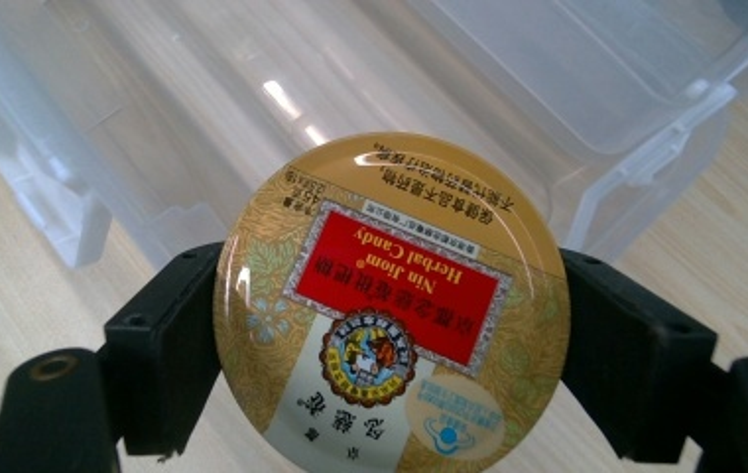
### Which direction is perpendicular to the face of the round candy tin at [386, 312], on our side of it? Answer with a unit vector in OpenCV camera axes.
[0.06, -0.10, -0.99]

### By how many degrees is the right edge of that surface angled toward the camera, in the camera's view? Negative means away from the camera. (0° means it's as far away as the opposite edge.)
-5

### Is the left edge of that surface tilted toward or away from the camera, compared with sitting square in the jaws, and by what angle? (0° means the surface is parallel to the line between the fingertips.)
1 degree away

